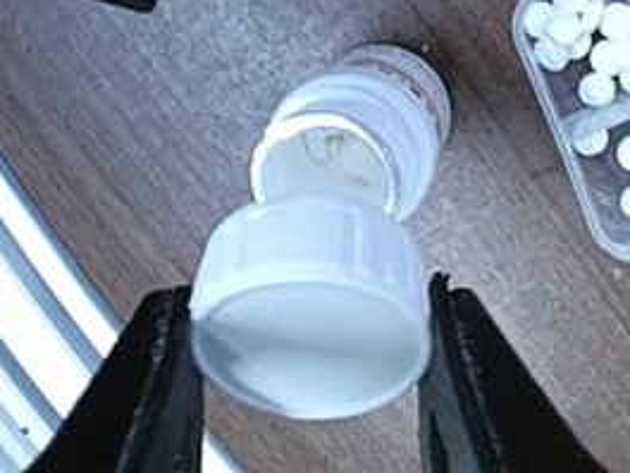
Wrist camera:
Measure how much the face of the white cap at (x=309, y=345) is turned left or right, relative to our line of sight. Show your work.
Normal (right, down, forward): (-0.02, 0.67, -0.74)
Result: Left by 3°
